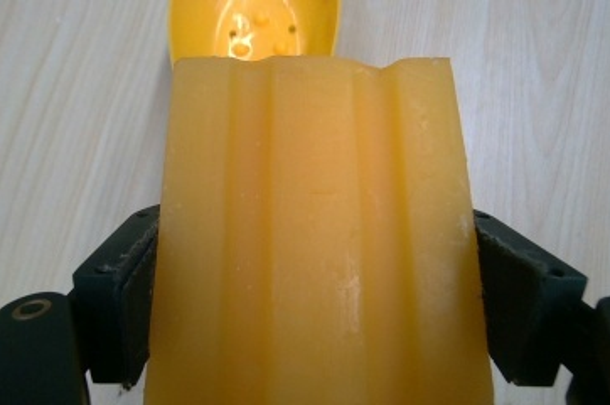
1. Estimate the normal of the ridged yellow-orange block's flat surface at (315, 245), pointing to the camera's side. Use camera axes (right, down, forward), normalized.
[0.05, -0.19, -0.98]
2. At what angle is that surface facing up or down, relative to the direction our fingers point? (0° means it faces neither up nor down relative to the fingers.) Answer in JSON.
{"direction": "up", "degrees": 28}
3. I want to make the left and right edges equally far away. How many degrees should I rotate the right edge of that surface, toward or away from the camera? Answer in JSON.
{"turn": "toward", "degrees": 5}
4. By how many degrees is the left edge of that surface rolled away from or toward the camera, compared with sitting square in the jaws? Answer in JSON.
{"direction": "away", "degrees": 2}
